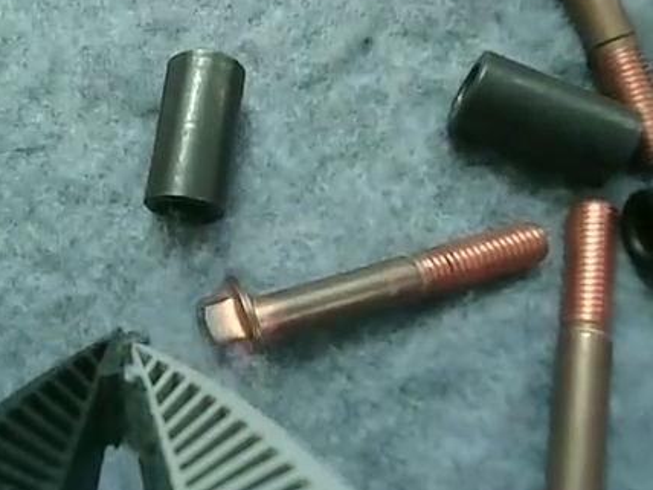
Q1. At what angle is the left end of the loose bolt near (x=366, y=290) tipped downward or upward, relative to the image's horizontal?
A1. 14° down

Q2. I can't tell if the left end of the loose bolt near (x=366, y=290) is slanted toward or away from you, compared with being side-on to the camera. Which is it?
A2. toward

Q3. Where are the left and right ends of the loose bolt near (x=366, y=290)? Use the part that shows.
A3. (x=206, y=331) and (x=548, y=243)

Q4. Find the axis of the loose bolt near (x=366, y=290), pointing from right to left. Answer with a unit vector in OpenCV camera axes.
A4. x=-0.91, y=0.23, z=-0.35

